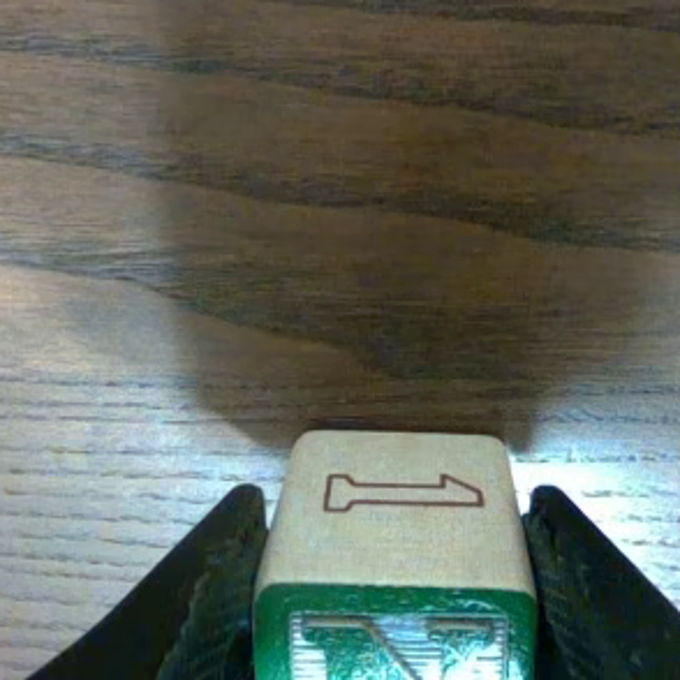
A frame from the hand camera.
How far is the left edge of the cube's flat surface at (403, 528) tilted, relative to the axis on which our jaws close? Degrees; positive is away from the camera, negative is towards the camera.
1
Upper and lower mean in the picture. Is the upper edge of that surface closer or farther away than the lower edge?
farther away
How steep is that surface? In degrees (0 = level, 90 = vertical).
87°
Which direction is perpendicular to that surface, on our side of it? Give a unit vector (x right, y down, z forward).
(-0.02, -0.91, -0.42)
